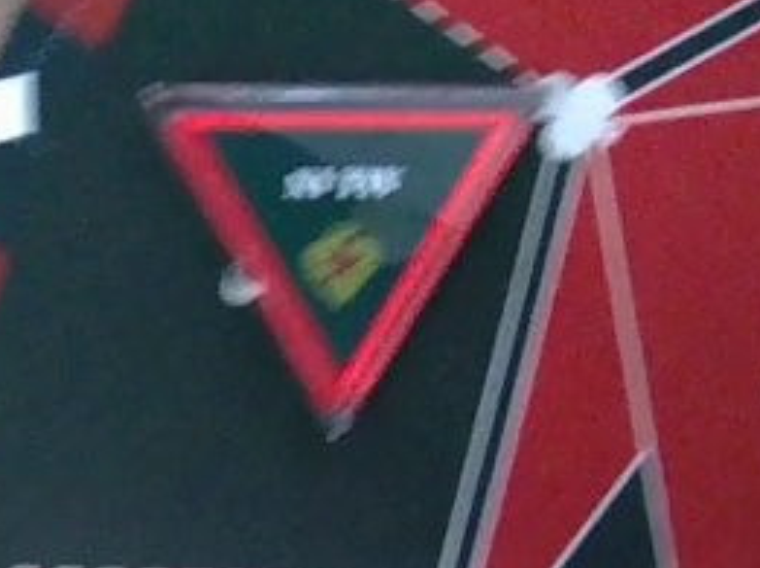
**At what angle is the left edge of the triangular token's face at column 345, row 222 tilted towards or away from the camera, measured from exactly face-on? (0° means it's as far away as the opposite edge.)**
towards by 5 degrees

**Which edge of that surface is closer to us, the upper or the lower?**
lower

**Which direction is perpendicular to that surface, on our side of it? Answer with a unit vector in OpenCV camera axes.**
[0.12, -0.30, -0.95]

